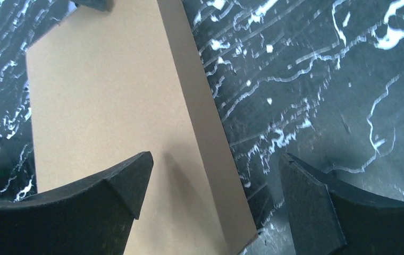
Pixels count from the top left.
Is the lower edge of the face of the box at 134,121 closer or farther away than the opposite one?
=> Closer.
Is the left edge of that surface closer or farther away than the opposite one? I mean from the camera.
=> Farther away.
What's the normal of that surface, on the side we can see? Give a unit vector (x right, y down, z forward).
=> (-0.48, -0.12, -0.87)
